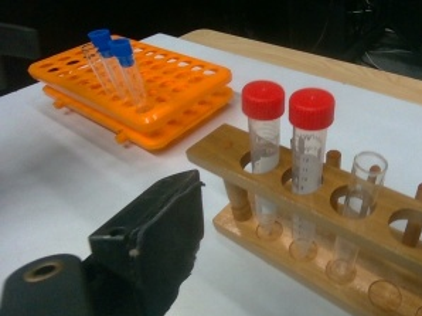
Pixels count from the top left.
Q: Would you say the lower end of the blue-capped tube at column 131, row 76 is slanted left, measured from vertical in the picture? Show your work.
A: Ends: lower column 143, row 111; upper column 118, row 38
Result: No.
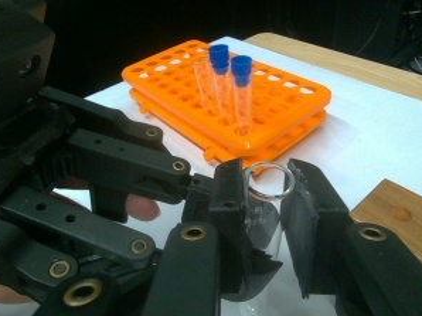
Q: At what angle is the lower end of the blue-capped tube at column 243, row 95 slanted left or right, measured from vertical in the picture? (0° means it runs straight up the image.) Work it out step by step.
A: Ends: lower column 246, row 134; upper column 240, row 55
Result: Right by 4 deg.
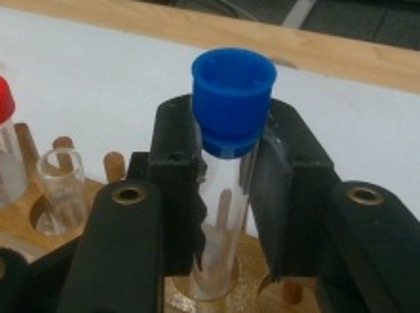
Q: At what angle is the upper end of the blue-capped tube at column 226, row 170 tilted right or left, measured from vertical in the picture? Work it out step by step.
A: Ends: upper column 235, row 48; lower column 216, row 301
Result: Right by 4 deg.
